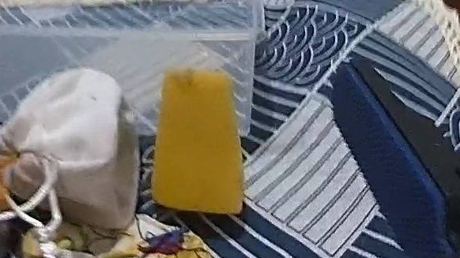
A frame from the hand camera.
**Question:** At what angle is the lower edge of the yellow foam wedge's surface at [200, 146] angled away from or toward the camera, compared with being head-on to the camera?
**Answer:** 0 degrees

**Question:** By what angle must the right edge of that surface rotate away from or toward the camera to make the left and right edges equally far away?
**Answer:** turn it toward the camera by 8 degrees

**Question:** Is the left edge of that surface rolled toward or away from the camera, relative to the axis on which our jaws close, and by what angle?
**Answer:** toward the camera by 1 degree

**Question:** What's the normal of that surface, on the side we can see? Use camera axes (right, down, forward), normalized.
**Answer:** [0.19, -0.04, -0.98]

